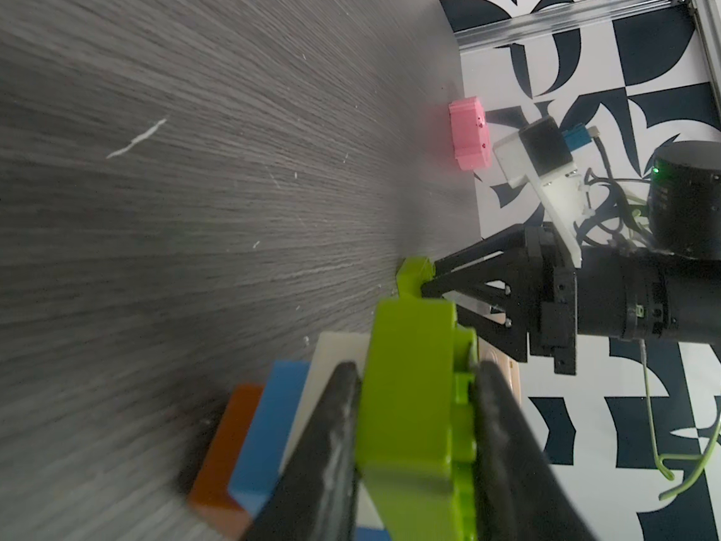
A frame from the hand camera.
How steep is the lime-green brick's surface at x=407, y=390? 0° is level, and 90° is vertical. 78°
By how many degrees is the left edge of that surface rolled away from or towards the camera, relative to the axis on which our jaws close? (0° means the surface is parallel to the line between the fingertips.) 6° away
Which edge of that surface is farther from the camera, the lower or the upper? upper
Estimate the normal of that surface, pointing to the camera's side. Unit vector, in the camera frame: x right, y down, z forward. x=-0.19, y=-0.47, z=-0.86
